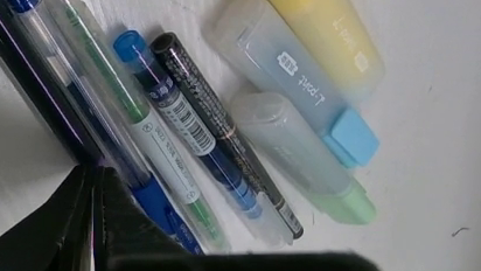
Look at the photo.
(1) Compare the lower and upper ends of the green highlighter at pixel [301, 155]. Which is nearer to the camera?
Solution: upper
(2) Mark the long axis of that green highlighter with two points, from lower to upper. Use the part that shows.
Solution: [362, 226] and [245, 91]
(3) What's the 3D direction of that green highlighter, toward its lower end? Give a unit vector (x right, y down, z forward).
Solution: x=0.46, y=0.48, z=0.75
